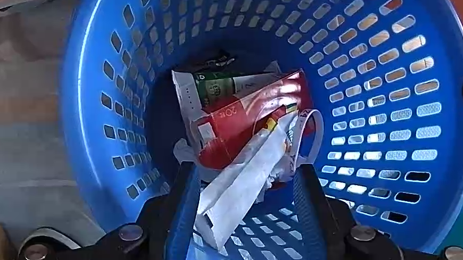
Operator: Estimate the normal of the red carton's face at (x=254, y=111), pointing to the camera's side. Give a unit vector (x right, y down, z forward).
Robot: x=0.50, y=-0.10, z=-0.86
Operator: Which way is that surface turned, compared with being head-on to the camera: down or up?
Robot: up
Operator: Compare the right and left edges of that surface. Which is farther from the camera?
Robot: the right edge
